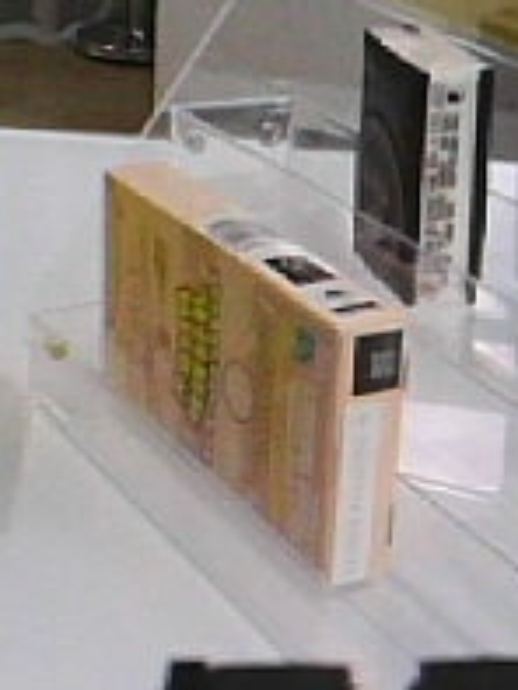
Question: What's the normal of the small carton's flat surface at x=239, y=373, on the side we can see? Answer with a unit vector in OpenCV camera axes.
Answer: (-0.87, 0.16, -0.47)

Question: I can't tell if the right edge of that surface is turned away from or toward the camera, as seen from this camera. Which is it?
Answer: Toward.

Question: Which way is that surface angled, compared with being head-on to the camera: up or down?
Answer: Down.

